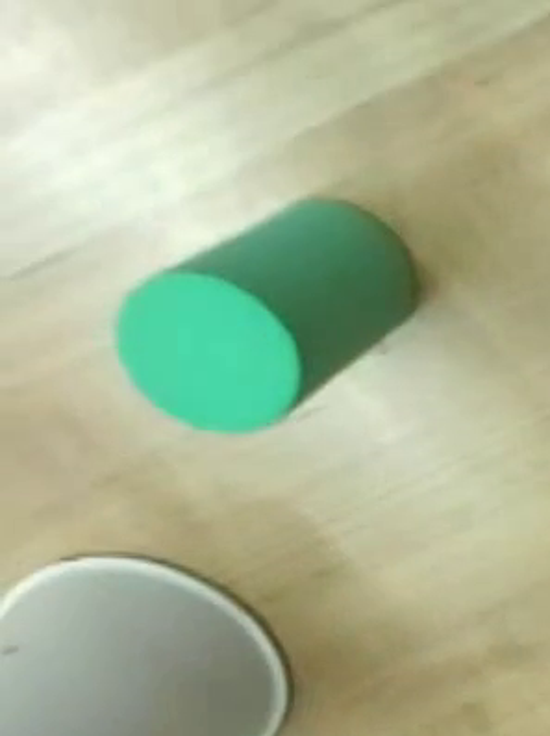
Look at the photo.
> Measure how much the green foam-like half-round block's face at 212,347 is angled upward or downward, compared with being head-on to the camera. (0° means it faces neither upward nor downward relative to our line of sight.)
5 degrees downward
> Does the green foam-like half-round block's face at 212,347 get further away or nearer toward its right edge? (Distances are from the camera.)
Nearer
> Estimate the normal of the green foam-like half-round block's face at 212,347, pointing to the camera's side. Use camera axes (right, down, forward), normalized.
[-0.43, 0.09, -0.90]
